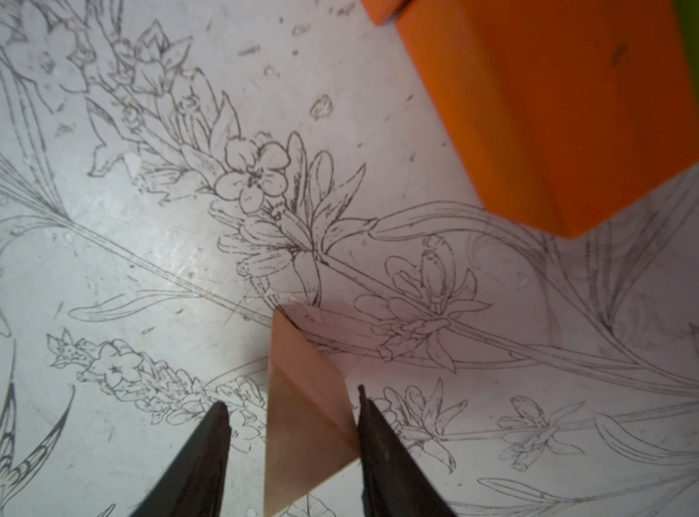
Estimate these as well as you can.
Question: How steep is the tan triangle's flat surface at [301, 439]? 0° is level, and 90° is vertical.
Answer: 4°

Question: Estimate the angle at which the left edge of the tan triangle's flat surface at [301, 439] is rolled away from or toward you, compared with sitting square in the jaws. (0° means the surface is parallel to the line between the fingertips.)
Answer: 1° toward

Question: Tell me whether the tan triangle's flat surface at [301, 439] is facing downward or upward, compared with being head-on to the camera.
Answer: down

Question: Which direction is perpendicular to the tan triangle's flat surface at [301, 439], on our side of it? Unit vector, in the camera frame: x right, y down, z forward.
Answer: x=0.20, y=0.27, z=-0.94

